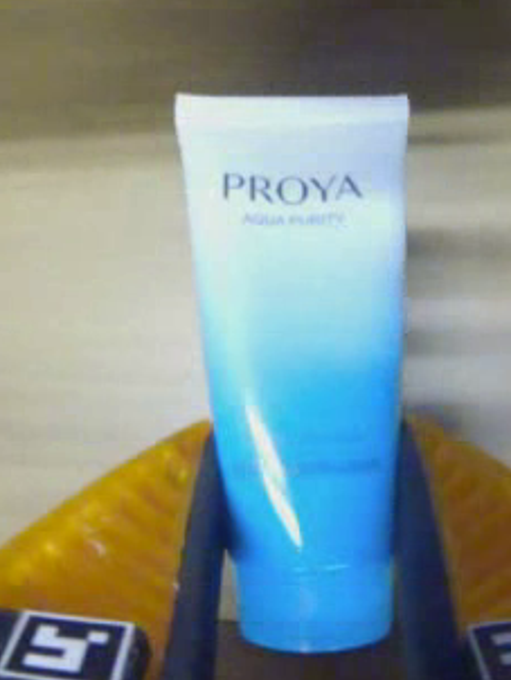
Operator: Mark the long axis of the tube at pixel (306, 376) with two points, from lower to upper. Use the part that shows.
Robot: (318, 652) and (297, 92)
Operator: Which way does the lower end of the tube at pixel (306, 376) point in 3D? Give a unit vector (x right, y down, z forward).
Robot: (0.04, 0.94, 0.33)
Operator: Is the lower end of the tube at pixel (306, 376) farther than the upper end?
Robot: yes
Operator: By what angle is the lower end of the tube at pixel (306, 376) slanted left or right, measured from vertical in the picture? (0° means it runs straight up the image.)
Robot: right by 2 degrees
